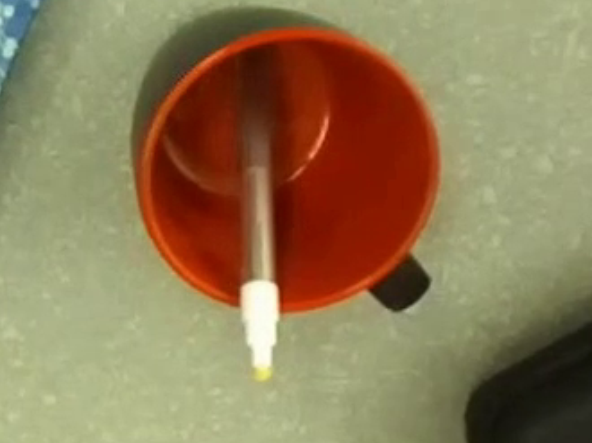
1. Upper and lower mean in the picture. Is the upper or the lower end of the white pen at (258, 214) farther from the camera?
The upper end.
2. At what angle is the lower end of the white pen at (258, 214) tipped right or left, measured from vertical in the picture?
Right by 1 degree.
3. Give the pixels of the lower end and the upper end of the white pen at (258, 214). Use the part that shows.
(260, 381) and (255, 47)
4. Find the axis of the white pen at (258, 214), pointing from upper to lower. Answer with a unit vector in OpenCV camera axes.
x=0.03, y=0.87, z=-0.49
